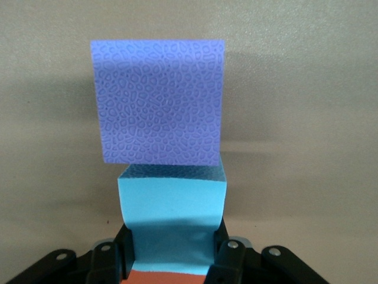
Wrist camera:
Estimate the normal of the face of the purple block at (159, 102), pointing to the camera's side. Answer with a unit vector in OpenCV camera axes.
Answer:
x=-0.09, y=0.33, z=-0.94
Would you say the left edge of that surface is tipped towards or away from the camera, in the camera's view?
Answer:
away
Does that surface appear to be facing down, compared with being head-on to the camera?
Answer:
yes
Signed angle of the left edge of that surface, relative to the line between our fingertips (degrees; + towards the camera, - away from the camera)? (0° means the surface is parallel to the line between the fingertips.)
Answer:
-6
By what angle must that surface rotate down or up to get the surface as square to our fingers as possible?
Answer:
turn it up by 13 degrees
